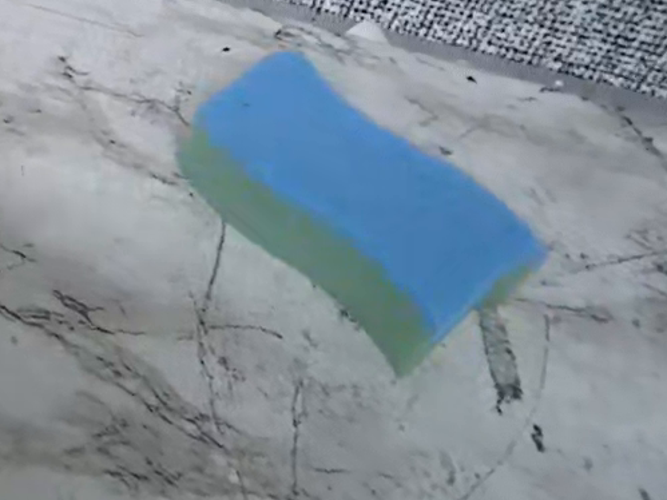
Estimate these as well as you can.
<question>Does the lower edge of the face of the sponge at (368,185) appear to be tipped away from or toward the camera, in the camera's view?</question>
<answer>Toward.</answer>
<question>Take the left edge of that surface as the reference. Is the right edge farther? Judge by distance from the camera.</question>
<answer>Yes.</answer>
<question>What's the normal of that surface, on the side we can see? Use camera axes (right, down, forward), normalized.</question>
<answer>(0.34, -0.56, -0.75)</answer>
